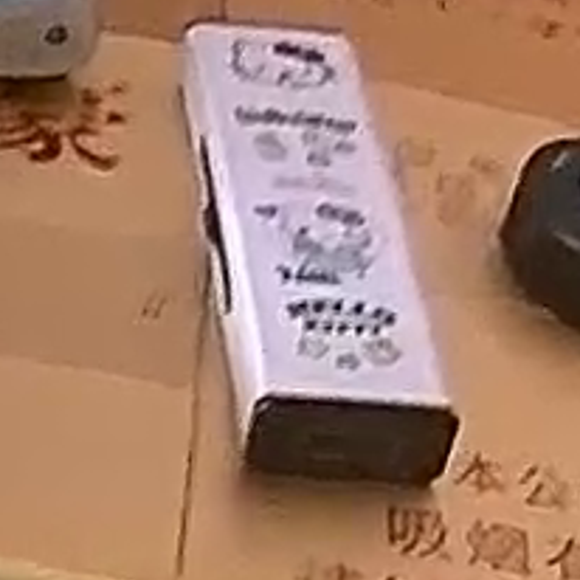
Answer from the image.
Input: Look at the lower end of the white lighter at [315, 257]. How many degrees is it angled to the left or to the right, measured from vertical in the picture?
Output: To the right by 11°
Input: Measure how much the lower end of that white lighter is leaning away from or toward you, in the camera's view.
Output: Toward me by 48°
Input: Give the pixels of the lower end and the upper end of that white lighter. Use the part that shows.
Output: [358, 502] and [260, 15]
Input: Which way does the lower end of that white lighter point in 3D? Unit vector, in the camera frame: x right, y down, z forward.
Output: (0.11, 0.68, -0.72)
